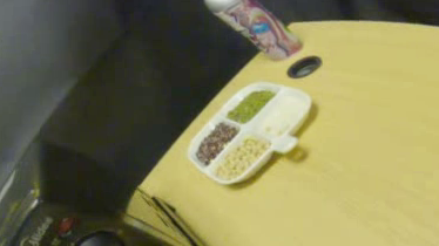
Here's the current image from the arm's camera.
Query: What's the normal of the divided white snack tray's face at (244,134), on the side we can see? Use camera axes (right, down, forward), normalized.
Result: [-0.65, -0.62, -0.45]
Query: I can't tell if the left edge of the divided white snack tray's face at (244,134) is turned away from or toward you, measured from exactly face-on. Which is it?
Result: away
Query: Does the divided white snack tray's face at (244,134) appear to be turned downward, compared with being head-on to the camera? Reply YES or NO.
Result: NO
